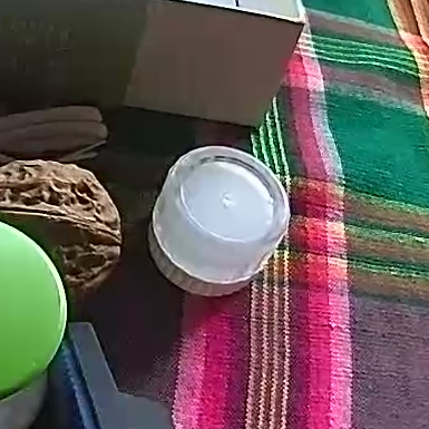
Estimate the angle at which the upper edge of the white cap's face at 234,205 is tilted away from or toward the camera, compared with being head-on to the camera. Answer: away by 36 degrees
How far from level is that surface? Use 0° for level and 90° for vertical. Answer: 2 degrees
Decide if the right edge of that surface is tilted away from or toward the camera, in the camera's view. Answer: away
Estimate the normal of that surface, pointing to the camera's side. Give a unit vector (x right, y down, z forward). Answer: x=0.28, y=-0.55, z=-0.79
